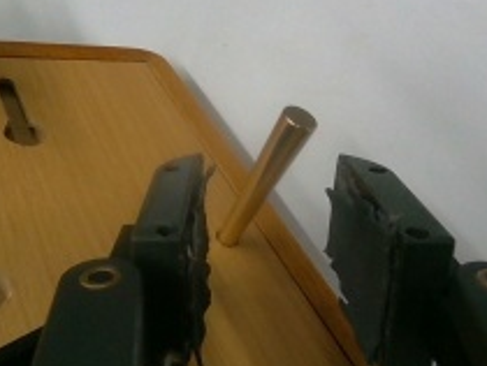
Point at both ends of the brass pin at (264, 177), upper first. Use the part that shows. (303, 109) and (225, 244)
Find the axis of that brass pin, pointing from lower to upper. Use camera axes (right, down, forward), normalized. x=0.34, y=-0.63, z=-0.69
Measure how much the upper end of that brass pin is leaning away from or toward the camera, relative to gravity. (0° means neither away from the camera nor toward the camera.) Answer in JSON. {"direction": "away", "degrees": 4}
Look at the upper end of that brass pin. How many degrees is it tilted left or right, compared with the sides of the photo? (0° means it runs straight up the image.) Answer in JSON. {"direction": "right", "degrees": 30}
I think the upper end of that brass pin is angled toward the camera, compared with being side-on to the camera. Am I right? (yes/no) Yes.
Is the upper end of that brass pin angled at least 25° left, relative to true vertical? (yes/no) No.
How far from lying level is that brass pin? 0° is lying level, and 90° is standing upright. 55°.
